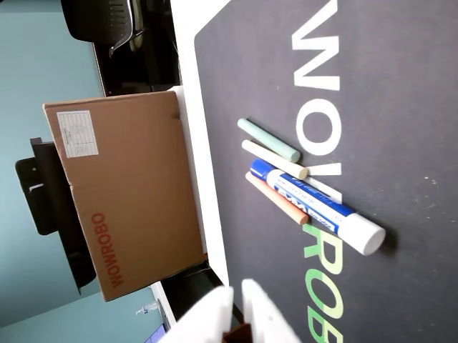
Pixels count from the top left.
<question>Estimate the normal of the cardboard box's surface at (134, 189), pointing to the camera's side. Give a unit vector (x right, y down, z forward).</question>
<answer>[0.51, 0.20, -0.84]</answer>
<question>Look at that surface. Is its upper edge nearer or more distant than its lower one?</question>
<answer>nearer</answer>
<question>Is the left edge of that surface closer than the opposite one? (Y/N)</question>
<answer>Y</answer>
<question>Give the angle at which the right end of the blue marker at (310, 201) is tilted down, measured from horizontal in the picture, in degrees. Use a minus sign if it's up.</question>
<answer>33</answer>
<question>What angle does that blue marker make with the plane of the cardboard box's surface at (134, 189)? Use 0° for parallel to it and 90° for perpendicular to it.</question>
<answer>79 deg</answer>
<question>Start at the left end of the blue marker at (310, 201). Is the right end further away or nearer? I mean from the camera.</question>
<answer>nearer</answer>
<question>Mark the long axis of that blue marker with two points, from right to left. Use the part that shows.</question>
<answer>(379, 246) and (253, 163)</answer>
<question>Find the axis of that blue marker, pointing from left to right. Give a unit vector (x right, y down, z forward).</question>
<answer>[0.46, 0.38, -0.80]</answer>
